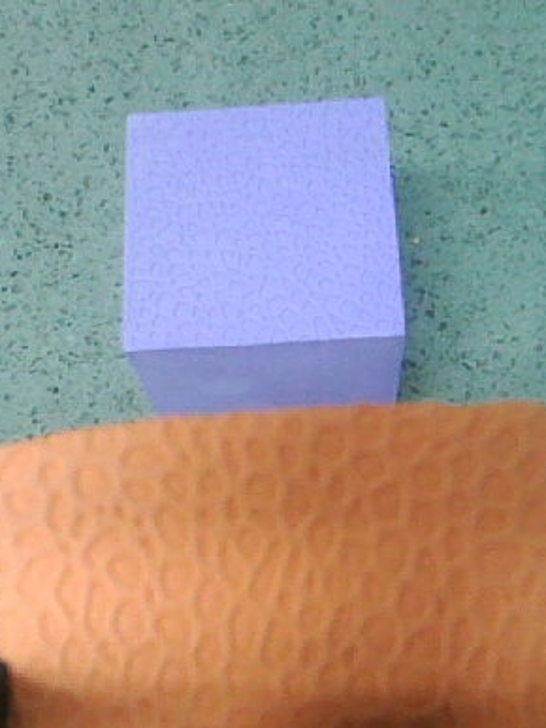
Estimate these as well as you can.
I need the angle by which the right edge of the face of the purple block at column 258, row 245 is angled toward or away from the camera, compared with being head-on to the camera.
6° toward the camera

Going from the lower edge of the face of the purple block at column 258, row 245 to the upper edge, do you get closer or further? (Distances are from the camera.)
further

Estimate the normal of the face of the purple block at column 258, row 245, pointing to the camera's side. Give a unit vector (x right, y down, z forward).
(-0.07, -0.40, -0.91)

